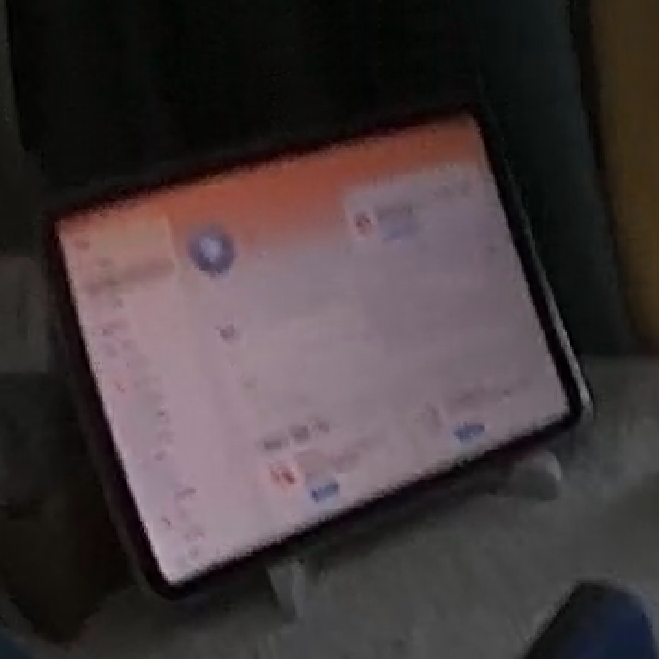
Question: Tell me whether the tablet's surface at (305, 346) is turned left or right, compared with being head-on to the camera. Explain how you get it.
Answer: Normal (right, down, forward): [0.27, -0.17, -0.95]
Result: Right

